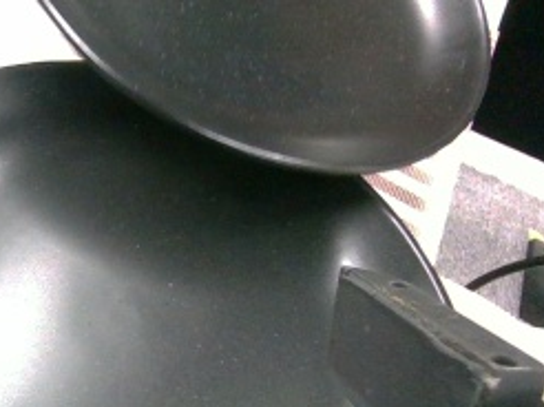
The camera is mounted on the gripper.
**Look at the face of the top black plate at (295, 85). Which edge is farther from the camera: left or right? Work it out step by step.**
Normal (right, down, forward): x=0.48, y=-0.54, z=-0.69
Result: right

